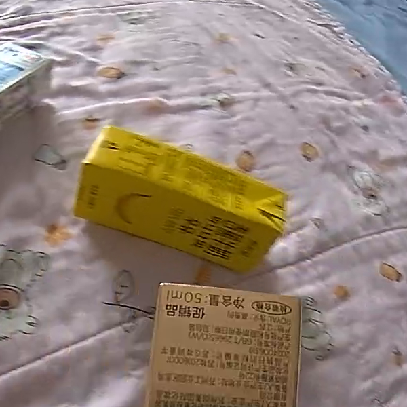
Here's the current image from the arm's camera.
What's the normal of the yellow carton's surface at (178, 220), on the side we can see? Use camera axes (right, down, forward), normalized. (-0.14, 0.65, -0.74)
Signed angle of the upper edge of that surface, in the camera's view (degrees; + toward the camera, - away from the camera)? 44
